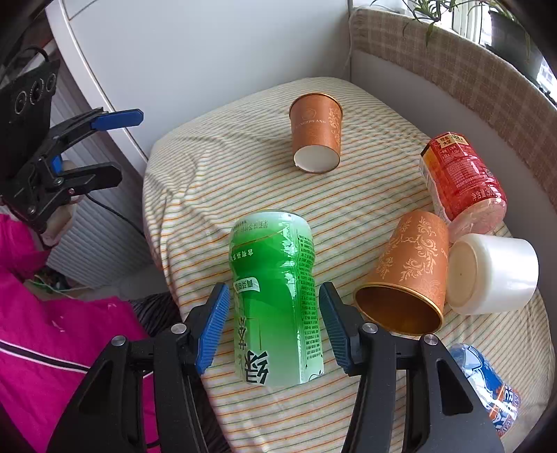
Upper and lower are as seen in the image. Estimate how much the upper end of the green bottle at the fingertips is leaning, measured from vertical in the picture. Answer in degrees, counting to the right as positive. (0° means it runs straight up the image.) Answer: -2
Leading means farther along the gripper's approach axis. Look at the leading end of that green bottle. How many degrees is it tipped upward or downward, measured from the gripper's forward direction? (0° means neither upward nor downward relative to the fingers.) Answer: Up by 52 degrees.
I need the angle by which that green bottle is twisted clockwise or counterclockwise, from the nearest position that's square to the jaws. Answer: CCW by 3 degrees.
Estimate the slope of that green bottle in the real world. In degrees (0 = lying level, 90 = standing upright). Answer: 7 degrees.
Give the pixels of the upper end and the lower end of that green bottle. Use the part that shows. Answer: (271, 210) and (279, 386)
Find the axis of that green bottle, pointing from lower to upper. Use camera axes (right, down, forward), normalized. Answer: (-0.05, -0.91, 0.41)
